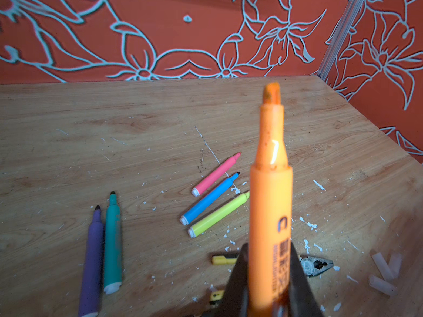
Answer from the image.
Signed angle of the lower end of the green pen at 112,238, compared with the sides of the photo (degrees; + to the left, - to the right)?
1

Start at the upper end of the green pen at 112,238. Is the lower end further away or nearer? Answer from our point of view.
nearer

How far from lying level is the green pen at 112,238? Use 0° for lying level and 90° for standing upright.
1 degree

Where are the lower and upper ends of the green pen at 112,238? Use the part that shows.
112,293 and 113,191

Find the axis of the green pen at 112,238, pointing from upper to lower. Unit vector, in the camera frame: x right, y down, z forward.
(0.28, 0.73, -0.63)

